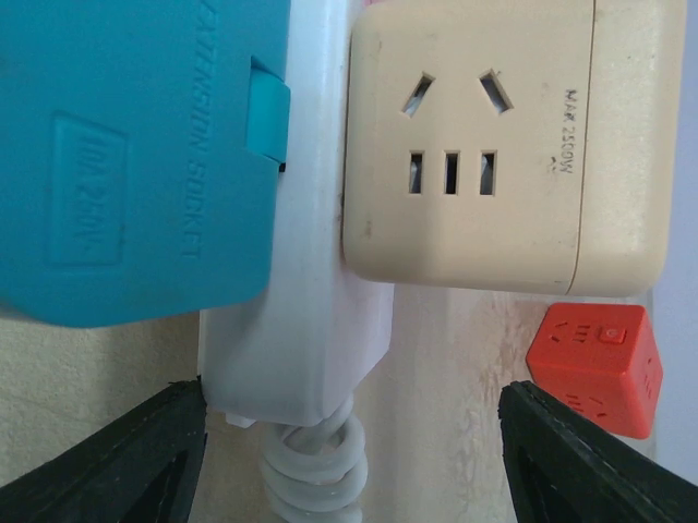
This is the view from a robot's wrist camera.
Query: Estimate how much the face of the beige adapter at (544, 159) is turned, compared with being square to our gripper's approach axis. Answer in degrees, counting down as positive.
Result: -23
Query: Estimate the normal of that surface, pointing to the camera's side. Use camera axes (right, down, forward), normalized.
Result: [-0.25, 0.06, -0.97]
